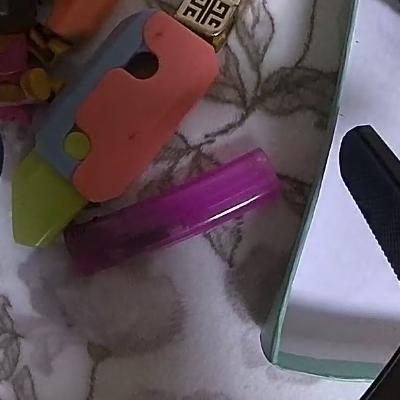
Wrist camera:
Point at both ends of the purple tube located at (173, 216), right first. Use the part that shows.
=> (273, 169) and (70, 254)
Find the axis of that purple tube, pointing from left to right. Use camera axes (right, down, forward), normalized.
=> x=0.91, y=-0.42, z=-0.04
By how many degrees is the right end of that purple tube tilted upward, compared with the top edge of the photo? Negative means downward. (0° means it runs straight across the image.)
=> 23
